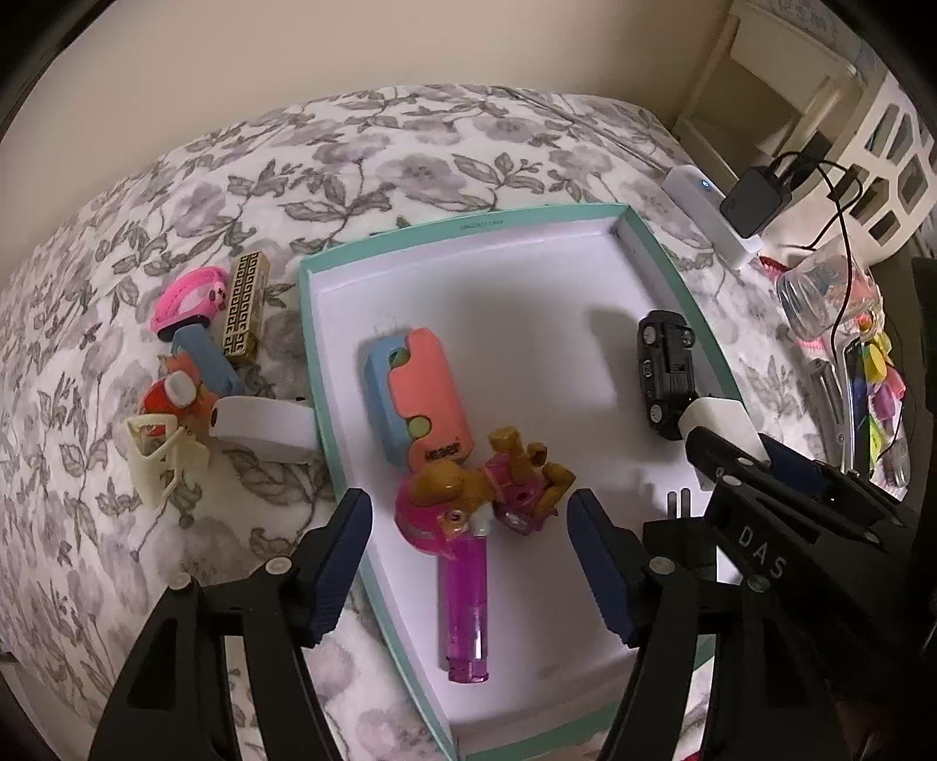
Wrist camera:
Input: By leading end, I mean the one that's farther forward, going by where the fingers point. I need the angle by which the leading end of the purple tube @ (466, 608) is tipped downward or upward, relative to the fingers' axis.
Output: upward by 56°
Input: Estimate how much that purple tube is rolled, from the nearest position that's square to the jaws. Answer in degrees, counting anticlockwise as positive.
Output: 0
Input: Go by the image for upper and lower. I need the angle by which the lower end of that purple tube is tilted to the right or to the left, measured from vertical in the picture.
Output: 0°
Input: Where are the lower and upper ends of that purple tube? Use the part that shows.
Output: (466, 683) and (466, 532)
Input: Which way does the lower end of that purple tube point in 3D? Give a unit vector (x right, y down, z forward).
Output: [0.00, 0.93, -0.37]
